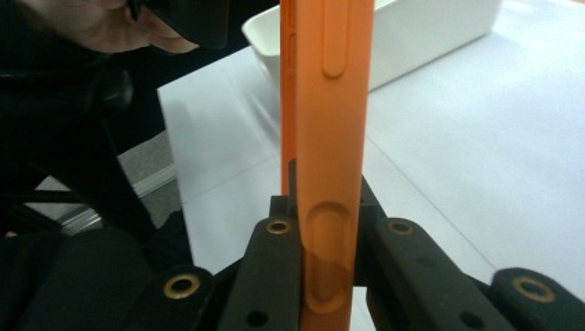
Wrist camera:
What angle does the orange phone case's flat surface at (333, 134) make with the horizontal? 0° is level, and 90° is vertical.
58°

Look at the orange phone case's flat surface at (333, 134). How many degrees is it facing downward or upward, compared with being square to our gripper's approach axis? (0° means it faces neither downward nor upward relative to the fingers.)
0°

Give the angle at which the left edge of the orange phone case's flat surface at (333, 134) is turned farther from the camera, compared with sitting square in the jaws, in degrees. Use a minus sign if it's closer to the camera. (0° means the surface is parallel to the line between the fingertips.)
4

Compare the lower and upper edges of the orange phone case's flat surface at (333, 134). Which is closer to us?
upper

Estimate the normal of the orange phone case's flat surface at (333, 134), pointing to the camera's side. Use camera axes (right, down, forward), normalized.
(-0.06, 0.31, -0.95)

